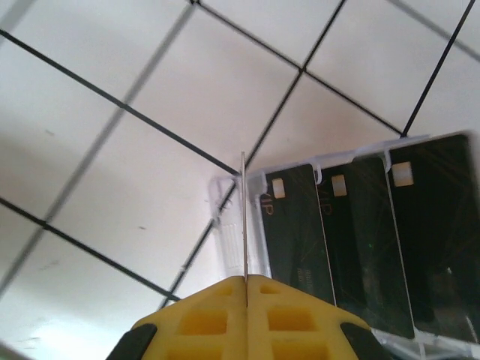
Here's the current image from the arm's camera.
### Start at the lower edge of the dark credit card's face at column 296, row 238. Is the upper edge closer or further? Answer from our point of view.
closer

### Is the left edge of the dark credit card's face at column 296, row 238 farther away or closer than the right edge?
farther away

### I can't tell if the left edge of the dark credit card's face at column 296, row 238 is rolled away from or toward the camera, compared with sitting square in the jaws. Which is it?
away from the camera

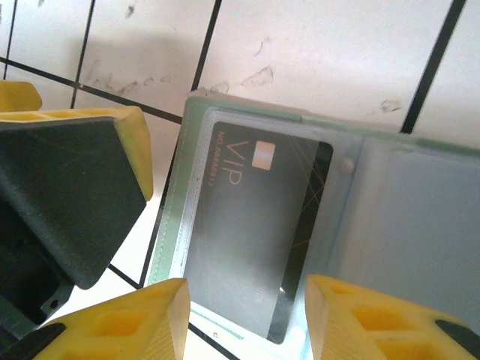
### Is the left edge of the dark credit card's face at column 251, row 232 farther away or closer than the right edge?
farther away

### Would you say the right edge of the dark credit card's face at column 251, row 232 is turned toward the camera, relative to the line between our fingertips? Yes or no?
yes

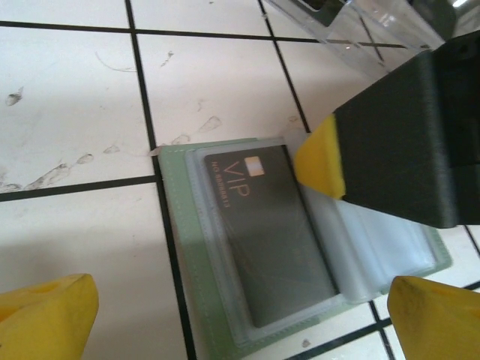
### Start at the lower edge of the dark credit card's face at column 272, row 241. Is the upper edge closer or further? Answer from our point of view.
further

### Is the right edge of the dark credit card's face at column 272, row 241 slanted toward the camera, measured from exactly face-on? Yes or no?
no

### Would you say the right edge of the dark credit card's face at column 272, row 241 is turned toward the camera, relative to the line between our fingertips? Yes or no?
no

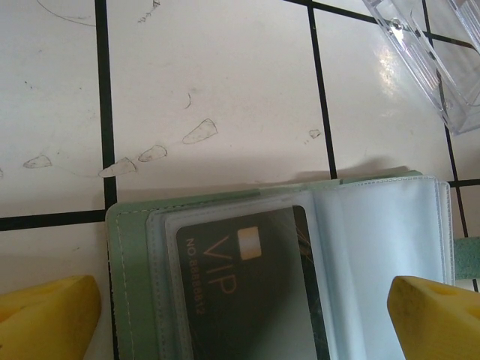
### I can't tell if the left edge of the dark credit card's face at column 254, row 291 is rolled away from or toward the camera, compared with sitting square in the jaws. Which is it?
toward the camera

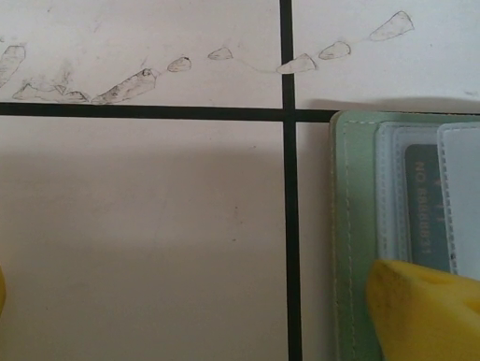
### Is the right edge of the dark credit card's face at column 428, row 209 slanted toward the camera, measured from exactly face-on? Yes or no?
no

